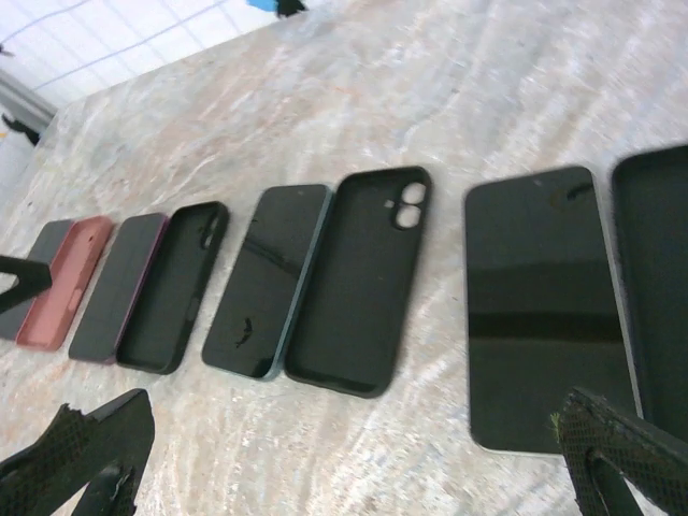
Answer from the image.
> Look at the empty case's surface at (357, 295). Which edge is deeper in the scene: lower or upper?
upper
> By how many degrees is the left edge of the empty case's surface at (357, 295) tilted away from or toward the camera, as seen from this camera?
27 degrees away
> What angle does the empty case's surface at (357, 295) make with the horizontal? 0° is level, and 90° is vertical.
1 degree
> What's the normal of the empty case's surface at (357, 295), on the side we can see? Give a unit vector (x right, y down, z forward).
x=-0.45, y=-0.42, z=-0.78
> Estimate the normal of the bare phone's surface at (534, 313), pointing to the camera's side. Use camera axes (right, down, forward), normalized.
x=-0.48, y=-0.42, z=-0.77
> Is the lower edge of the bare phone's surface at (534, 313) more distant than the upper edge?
no
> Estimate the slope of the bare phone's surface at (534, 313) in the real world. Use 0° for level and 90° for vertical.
1 degree
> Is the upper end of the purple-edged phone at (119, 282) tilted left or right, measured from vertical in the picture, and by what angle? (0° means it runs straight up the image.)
23 degrees right
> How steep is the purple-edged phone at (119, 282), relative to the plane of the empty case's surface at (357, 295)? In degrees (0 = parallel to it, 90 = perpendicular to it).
1 degree
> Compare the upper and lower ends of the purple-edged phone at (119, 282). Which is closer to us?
lower
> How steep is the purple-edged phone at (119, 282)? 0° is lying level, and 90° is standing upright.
2 degrees
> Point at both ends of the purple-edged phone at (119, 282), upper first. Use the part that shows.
(150, 208) and (86, 362)
